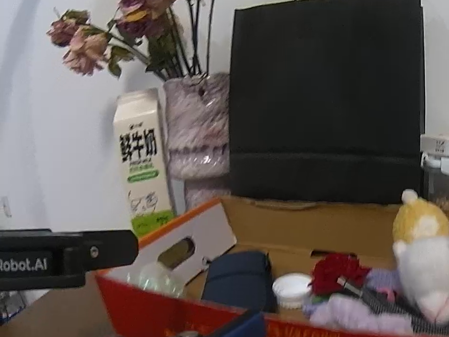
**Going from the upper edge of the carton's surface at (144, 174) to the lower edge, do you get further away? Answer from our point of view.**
yes

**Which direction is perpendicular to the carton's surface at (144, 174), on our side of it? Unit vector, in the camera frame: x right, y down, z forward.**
x=0.06, y=0.16, z=-0.99

